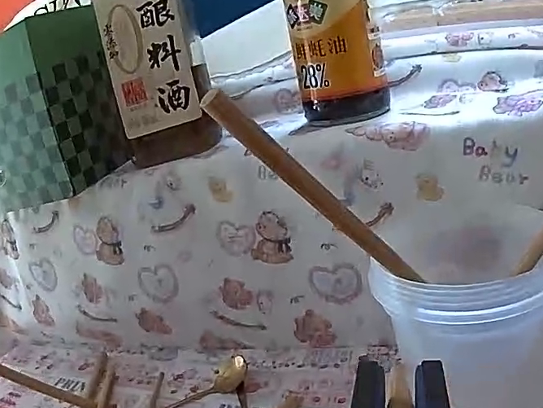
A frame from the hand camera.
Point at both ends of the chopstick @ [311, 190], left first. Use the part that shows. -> [205, 95] and [418, 284]
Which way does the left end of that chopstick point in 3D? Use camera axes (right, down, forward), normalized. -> [-0.66, -0.53, -0.53]
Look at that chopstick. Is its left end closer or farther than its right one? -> Closer
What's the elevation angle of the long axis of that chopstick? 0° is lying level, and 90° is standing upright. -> 53°
